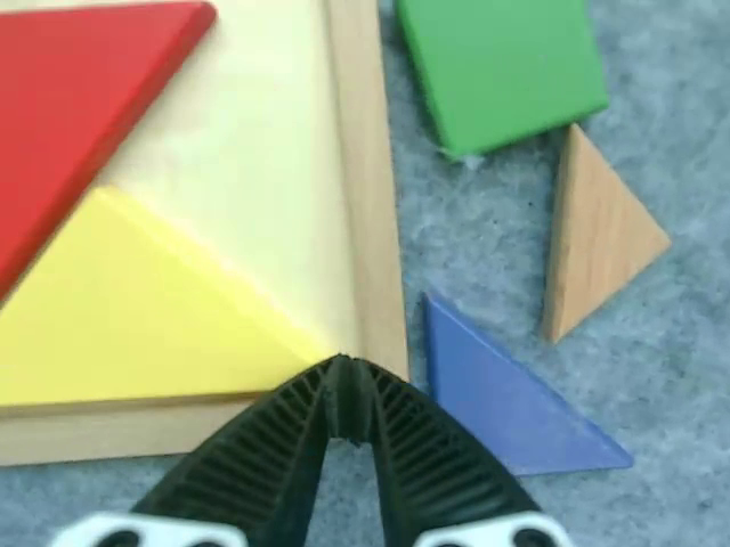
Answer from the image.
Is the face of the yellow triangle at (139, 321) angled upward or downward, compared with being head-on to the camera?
down
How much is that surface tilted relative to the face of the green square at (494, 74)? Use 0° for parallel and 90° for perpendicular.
2 degrees
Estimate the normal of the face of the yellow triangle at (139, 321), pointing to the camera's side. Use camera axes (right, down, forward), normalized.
(0.00, 0.18, -0.98)
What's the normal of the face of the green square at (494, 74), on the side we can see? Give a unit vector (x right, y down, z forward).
(-0.04, 0.18, -0.98)
